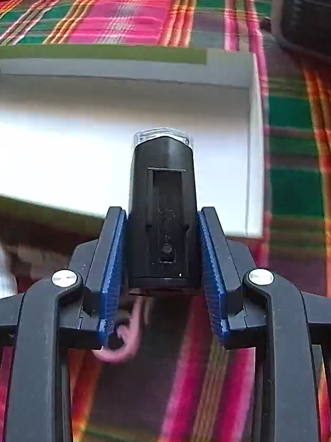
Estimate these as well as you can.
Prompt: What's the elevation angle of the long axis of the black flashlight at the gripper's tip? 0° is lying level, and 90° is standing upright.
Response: 10°

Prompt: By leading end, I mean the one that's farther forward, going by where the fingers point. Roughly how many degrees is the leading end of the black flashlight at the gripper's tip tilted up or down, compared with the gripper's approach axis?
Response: 44° up

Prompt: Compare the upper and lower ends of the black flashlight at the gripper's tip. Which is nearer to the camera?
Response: Lower

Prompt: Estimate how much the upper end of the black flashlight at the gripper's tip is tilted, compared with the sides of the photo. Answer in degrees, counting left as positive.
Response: 1

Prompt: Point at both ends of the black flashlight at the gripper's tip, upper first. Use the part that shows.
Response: x=161, y=130 and x=163, y=294

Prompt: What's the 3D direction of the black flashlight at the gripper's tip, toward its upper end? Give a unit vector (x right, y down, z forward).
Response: x=-0.02, y=-0.96, z=0.28

